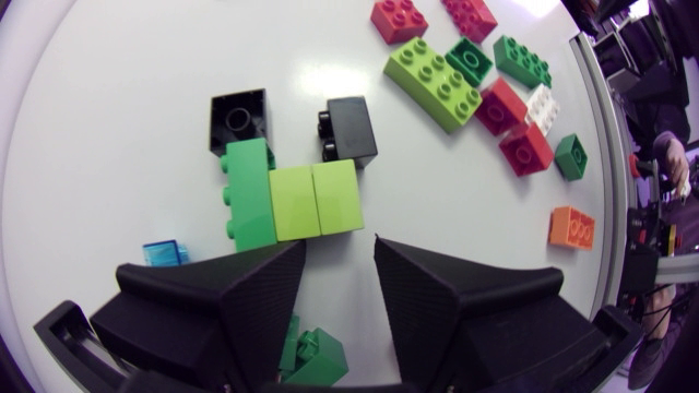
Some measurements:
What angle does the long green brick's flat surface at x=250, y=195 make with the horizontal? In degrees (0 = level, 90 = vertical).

2 degrees

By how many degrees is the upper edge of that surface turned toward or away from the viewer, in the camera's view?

7 degrees away from the viewer

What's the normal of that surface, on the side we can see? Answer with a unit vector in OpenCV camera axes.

[0.12, -0.11, -0.99]

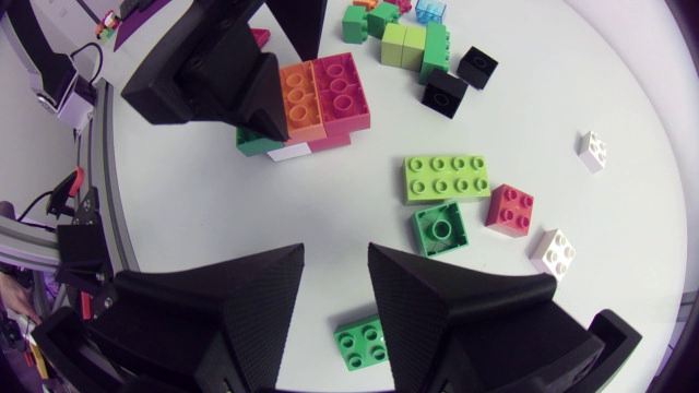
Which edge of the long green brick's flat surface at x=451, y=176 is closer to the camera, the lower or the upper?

The lower edge

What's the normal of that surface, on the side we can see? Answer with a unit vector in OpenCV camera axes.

[-0.09, -0.26, -0.96]

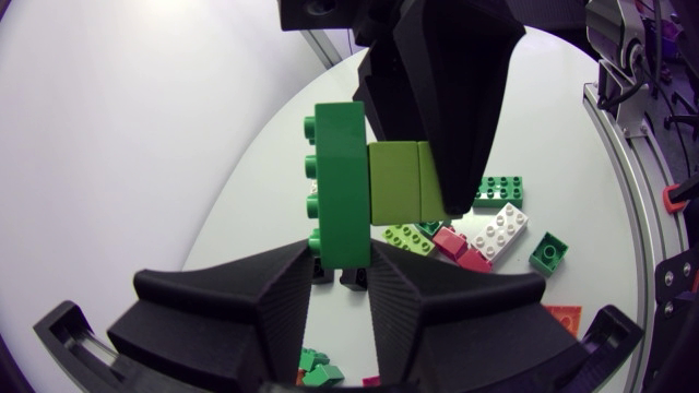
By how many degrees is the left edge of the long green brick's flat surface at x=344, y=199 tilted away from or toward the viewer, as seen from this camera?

3 degrees away from the viewer

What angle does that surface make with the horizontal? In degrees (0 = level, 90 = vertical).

53 degrees

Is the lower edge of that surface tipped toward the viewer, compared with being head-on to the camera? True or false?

False

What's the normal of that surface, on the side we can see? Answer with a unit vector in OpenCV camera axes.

[-0.04, 0.15, -0.99]

